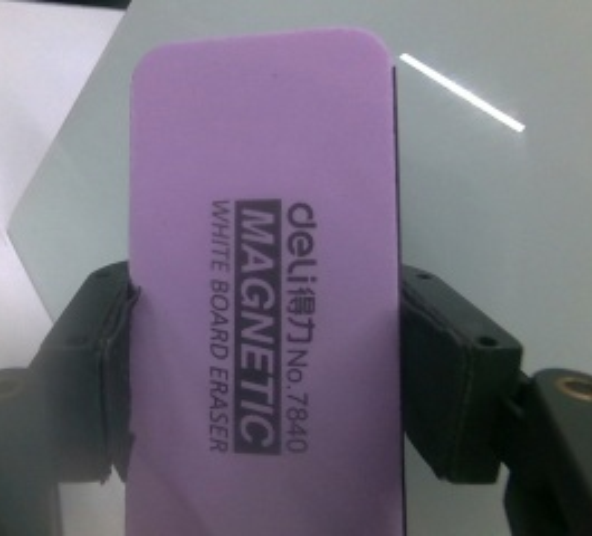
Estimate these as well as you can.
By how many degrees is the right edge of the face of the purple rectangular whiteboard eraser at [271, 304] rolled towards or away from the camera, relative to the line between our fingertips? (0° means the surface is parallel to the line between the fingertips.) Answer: 11° towards the camera
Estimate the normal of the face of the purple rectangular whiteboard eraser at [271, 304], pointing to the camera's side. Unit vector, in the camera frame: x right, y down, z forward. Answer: [-0.02, -0.04, -1.00]
